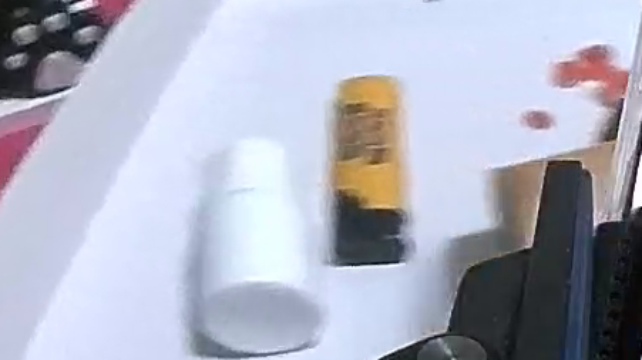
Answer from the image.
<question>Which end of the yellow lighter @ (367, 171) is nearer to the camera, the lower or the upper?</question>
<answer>Lower</answer>
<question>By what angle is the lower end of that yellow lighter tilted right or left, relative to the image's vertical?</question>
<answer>0 degrees</answer>
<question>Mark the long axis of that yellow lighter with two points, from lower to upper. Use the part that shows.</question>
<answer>(367, 266) and (369, 76)</answer>
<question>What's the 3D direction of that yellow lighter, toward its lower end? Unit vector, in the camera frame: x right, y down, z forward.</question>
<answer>(-0.05, 0.78, -0.63)</answer>
